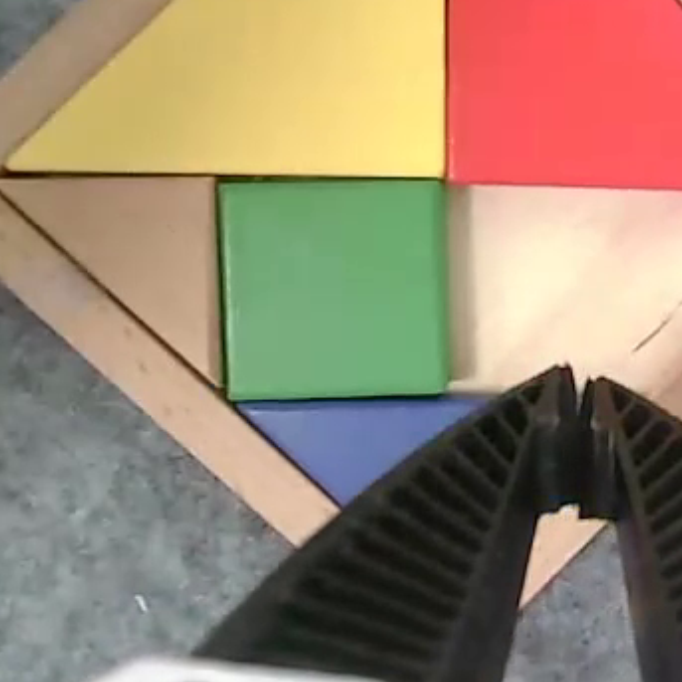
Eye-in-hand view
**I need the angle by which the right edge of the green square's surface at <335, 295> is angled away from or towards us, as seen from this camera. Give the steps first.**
Normal (right, down, forward): x=-0.18, y=0.15, z=-0.97
Result: 11° towards us

